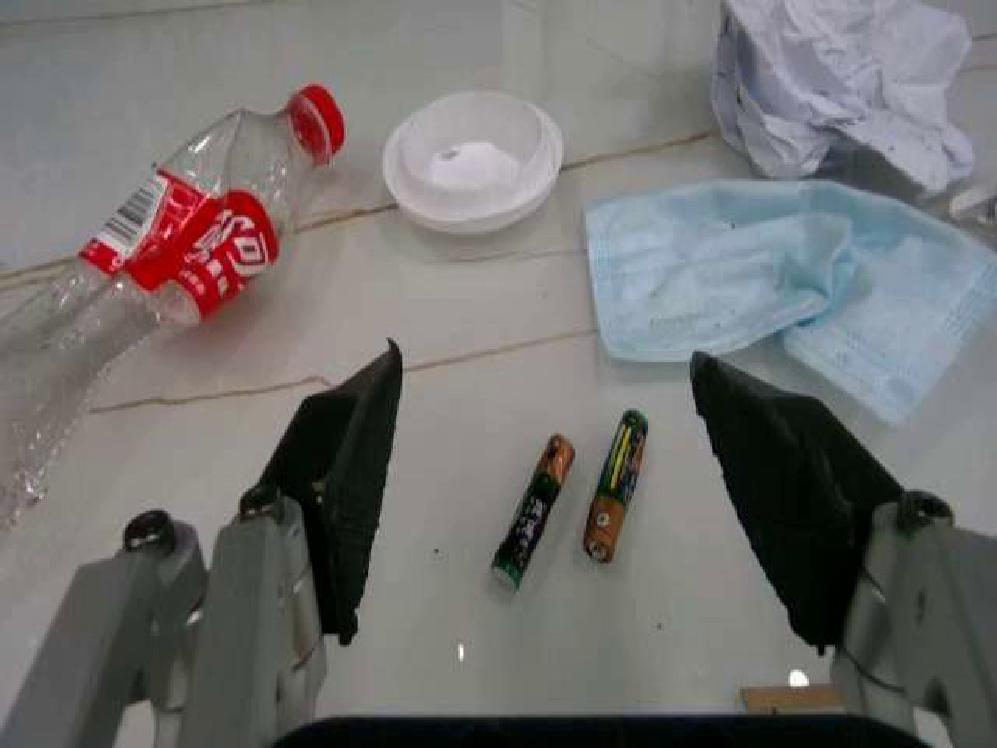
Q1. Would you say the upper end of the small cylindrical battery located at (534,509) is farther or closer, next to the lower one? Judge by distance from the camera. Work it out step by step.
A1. Ends: upper (565,439); lower (502,581)
Axis, lower to upper (right, down, forward): (0.50, -0.68, 0.54)
Result: farther

